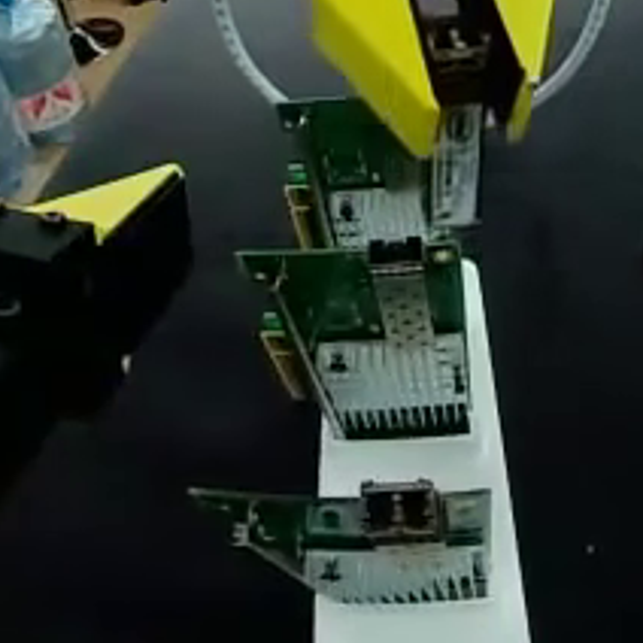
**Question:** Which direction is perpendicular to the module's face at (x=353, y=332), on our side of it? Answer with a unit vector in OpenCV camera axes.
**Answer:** x=-0.05, y=0.79, z=-0.61

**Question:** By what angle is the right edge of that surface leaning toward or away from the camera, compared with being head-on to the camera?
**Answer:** toward the camera by 1°

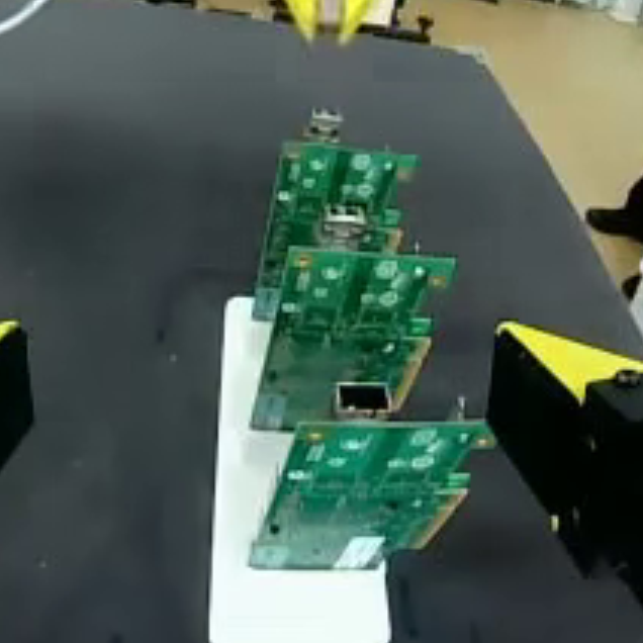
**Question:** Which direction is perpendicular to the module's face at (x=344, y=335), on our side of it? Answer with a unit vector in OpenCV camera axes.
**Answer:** x=0.06, y=0.71, z=-0.70

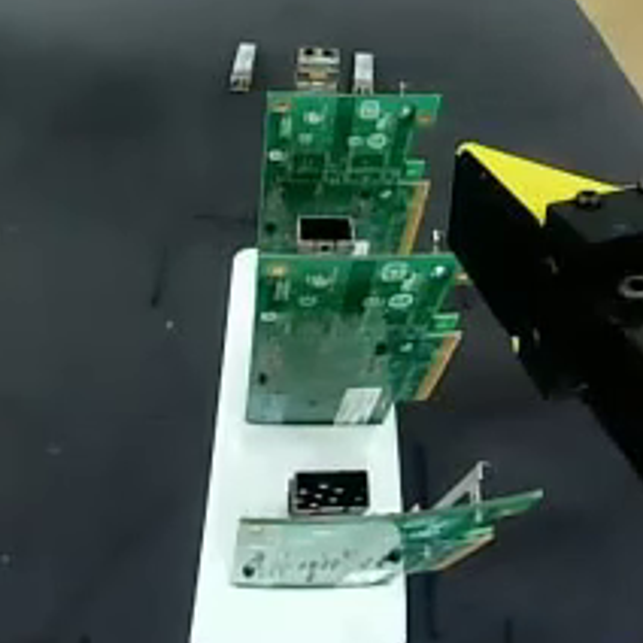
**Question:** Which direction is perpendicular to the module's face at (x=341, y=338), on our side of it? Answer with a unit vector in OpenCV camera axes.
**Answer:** x=0.04, y=0.84, z=-0.55

